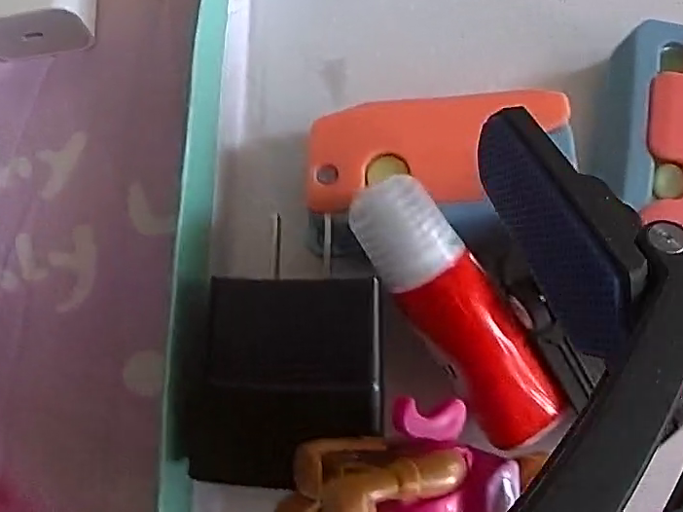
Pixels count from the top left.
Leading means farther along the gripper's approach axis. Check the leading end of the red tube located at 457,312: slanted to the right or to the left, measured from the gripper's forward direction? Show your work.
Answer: Ends: upper 369,183; lower 544,437
Axis, lower to upper (right, down, forward): x=-0.54, y=-0.84, z=-0.02
Fingers: x=-0.17, y=-0.71, z=0.68
Result: to the left
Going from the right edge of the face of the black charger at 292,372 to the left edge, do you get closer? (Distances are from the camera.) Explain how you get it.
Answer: Normal (right, down, forward): x=-0.11, y=-0.16, z=-0.98
Result: nope
